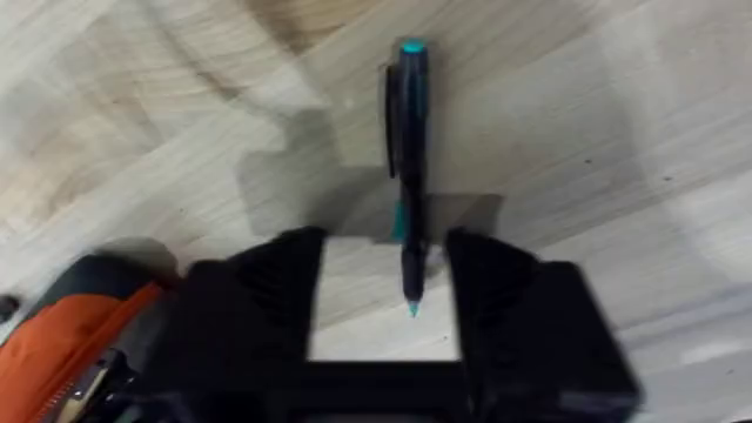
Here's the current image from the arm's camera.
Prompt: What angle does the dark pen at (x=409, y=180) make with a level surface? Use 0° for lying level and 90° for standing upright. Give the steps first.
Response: Ends: lower (x=419, y=316); upper (x=400, y=40)
Axis, upper to lower (right, down, forward): (0.10, 0.77, 0.63)
Up: (-0.03, 0.64, -0.77)
Result: 1 degree

